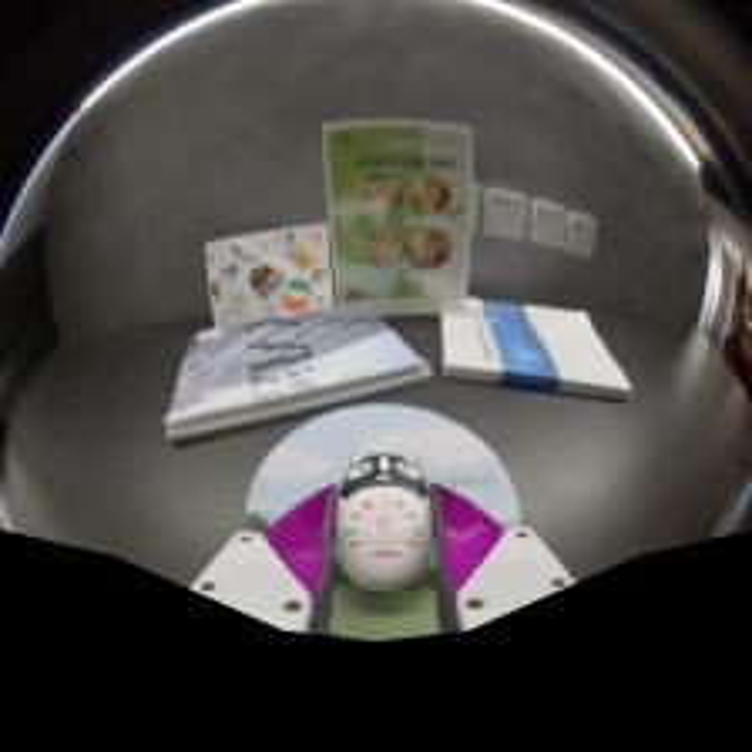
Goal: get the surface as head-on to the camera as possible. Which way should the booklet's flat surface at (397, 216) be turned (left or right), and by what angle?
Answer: turn it 6 degrees left
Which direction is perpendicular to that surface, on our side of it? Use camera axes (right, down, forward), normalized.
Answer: [0.04, 0.59, -0.81]
